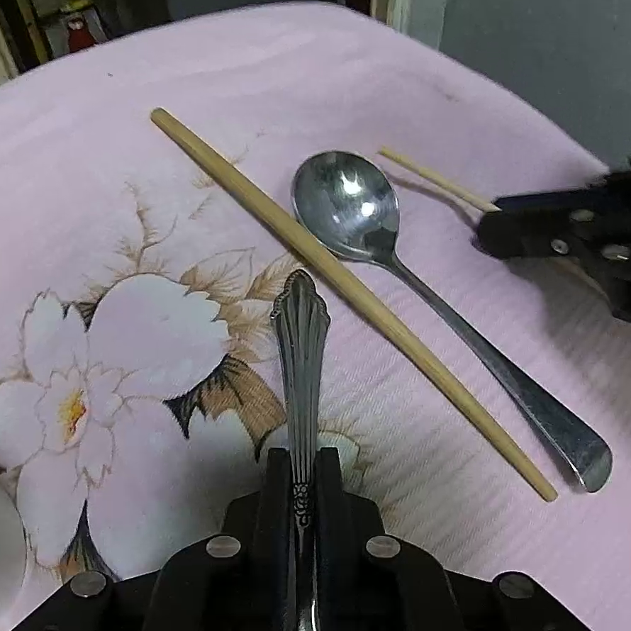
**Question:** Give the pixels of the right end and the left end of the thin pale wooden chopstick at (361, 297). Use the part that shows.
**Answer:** (553, 499) and (151, 113)

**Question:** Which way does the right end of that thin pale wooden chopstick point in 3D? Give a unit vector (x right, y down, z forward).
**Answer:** x=0.65, y=0.67, z=-0.36

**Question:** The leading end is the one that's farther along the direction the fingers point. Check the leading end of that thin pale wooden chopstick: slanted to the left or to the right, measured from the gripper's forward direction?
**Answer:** Left

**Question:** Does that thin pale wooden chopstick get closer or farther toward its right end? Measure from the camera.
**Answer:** Closer

